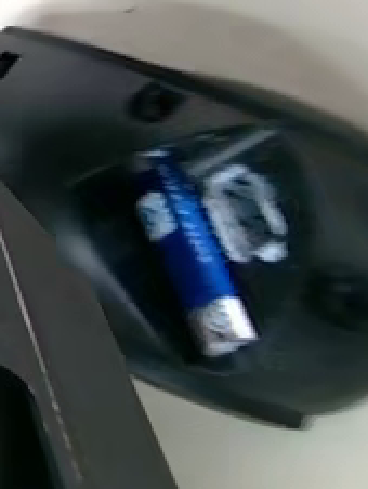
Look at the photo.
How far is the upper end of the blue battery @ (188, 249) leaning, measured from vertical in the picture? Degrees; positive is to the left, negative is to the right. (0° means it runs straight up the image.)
23
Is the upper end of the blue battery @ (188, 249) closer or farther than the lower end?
farther
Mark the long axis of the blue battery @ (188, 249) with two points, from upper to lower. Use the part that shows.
(147, 152) and (233, 352)
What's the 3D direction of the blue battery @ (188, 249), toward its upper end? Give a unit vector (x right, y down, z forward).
x=-0.33, y=-0.91, z=0.23
